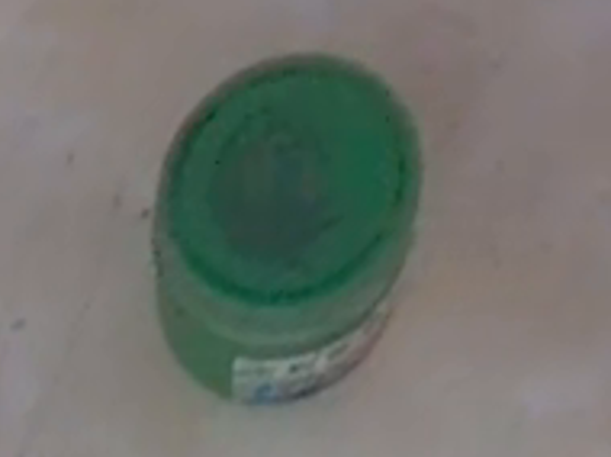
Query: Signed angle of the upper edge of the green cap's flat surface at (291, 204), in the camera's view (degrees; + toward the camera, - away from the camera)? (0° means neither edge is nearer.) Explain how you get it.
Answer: Normal (right, down, forward): (-0.06, -0.31, -0.95)
Result: -19
